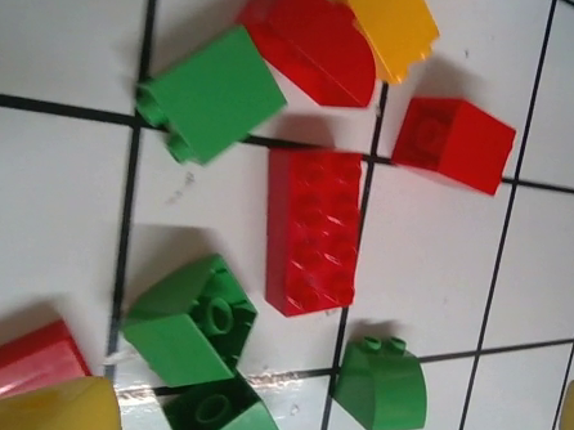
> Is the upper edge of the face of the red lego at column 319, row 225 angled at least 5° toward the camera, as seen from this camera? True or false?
True
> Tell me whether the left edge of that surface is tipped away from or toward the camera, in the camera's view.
Toward the camera
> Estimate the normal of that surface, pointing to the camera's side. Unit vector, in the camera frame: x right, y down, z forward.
x=0.35, y=0.20, z=-0.92
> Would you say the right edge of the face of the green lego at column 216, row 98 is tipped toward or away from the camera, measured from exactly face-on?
Away from the camera
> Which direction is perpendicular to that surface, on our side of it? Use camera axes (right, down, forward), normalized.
x=0.44, y=0.22, z=-0.87
